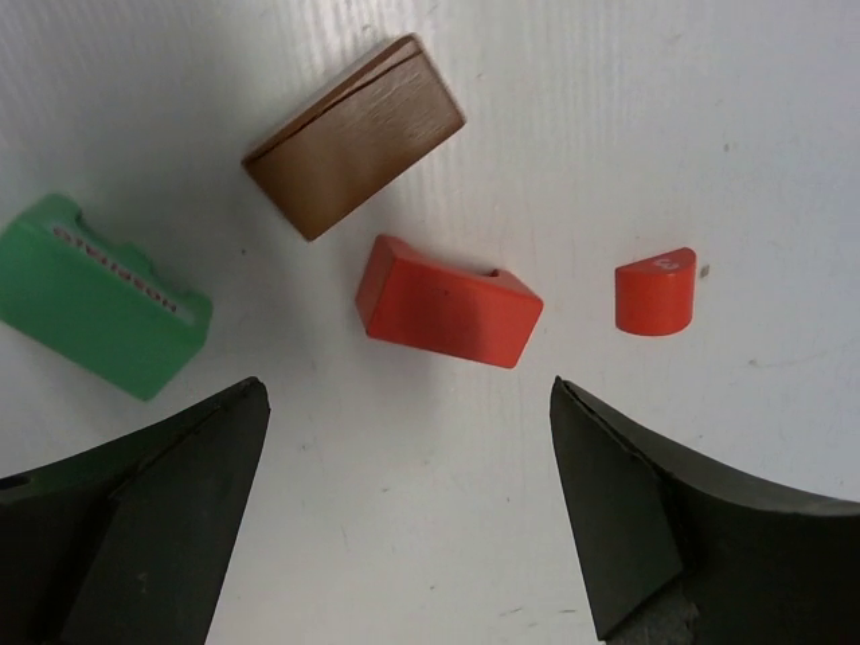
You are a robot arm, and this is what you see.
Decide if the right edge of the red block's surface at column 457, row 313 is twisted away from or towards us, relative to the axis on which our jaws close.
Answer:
Away
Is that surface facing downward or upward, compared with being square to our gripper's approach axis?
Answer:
Up
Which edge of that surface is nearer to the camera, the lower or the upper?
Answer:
Upper
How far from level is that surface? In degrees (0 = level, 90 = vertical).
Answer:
2°
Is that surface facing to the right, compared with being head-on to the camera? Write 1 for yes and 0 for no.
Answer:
1
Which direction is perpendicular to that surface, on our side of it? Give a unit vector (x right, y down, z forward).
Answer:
x=0.28, y=0.45, z=-0.85
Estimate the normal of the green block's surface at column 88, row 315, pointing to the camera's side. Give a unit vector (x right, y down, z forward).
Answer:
x=0.29, y=0.41, z=-0.87
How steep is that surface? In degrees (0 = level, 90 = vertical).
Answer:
2°
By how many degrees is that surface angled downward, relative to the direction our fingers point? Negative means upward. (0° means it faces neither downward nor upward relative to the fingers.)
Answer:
-25
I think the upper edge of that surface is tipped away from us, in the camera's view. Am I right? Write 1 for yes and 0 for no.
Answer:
0
